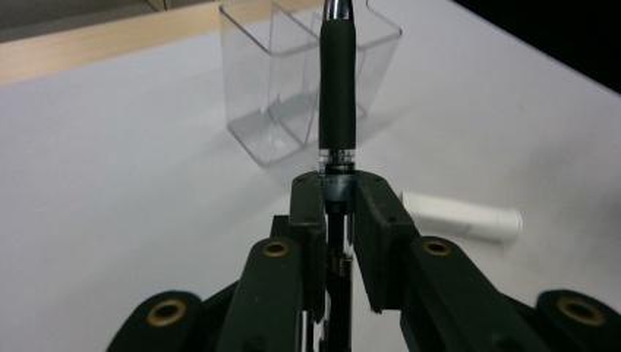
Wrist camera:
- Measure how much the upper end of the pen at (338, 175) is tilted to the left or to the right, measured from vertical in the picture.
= left by 1°
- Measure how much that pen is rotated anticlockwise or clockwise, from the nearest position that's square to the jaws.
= anticlockwise by 2°
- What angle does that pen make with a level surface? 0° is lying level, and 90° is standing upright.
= 45°
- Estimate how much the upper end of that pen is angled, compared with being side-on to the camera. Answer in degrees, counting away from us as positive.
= -11
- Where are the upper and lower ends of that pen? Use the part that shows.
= (335, 0) and (340, 351)
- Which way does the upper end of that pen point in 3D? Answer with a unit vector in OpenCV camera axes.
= (-0.03, -0.99, -0.15)
